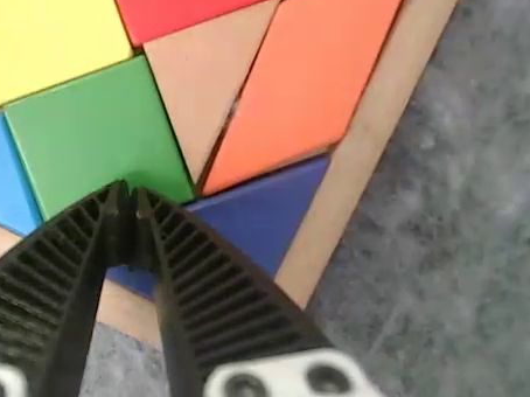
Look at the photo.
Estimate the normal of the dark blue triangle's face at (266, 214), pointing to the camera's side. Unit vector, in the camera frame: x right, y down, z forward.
[0.13, 0.22, -0.97]
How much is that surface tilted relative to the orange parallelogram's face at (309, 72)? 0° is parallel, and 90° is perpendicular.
2°
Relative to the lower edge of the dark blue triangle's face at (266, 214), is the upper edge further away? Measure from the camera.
Nope
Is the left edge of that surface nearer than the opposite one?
Yep
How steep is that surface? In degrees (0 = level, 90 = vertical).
2°
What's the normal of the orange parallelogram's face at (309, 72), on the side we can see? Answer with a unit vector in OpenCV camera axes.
[0.15, 0.19, -0.97]
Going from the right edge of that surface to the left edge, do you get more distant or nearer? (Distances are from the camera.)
Nearer
